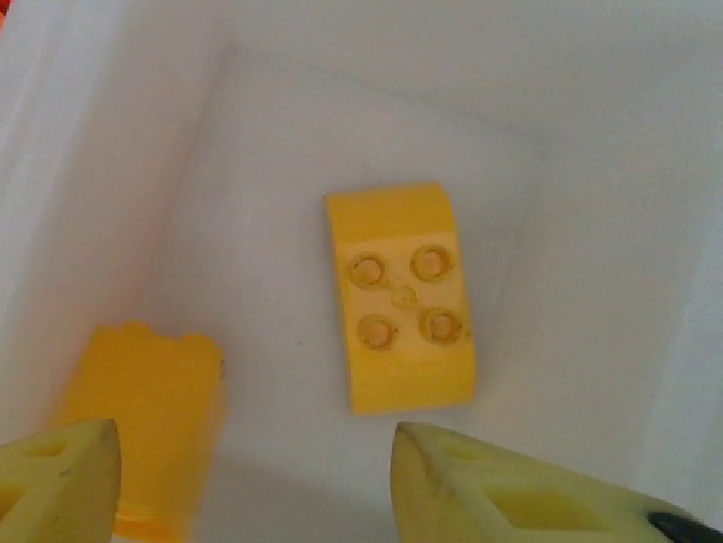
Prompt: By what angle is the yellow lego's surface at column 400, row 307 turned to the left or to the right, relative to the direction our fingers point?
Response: 5 degrees to the left

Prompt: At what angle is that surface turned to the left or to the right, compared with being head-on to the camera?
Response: 10 degrees to the right

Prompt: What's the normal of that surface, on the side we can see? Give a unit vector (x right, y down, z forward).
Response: [0.11, -0.02, -0.99]

